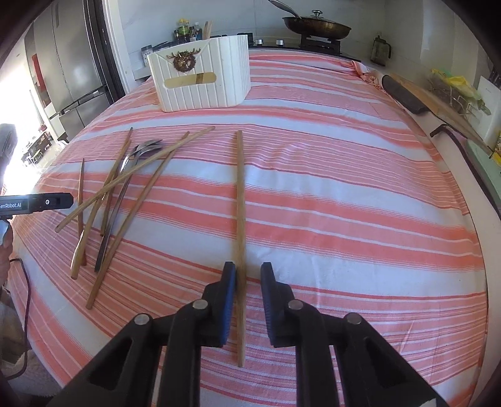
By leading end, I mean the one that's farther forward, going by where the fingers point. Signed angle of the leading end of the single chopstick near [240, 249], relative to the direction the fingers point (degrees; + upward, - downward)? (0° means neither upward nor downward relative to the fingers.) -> 39
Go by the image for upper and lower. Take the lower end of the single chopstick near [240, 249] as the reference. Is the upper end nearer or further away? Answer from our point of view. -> further away
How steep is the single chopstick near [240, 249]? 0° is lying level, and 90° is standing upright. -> 2°
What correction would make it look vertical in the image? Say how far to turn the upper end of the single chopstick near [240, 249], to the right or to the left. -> 0°
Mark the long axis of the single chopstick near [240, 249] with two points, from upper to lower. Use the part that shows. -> [241, 130] and [242, 367]
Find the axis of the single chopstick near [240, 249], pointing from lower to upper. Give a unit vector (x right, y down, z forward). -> [-0.03, -0.77, 0.64]
